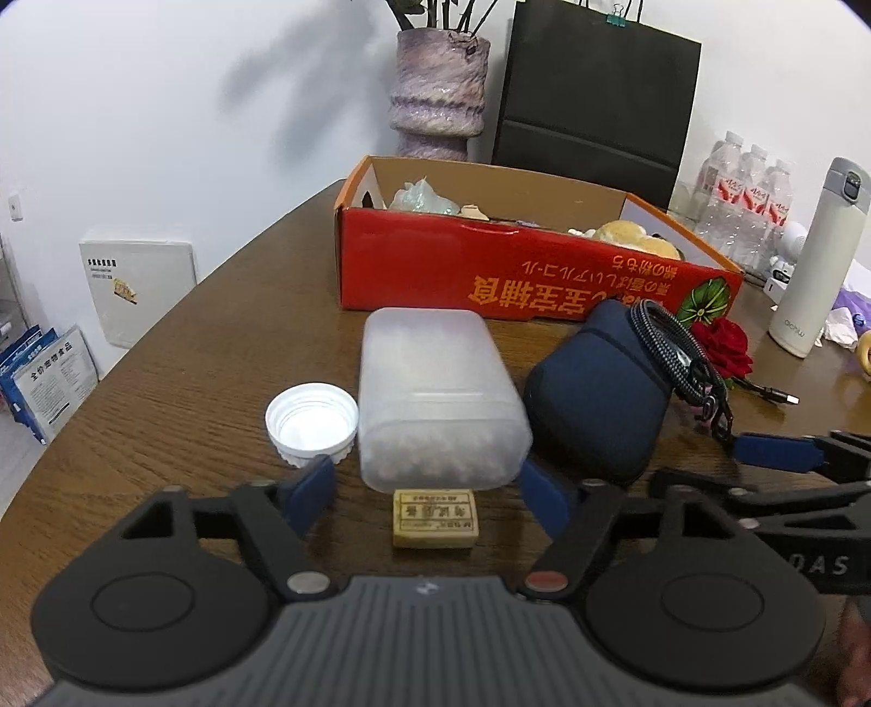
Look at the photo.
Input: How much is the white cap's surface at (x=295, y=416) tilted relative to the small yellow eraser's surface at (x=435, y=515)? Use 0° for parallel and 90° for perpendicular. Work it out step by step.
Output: Normal (right, down, forward): (0.11, -0.75, -0.65)
Other normal: (0.13, -0.70, -0.70)
Result: 4 deg
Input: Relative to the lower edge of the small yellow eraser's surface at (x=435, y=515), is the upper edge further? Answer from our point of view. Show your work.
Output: Normal (right, down, forward): (0.13, -0.70, -0.70)
Result: yes
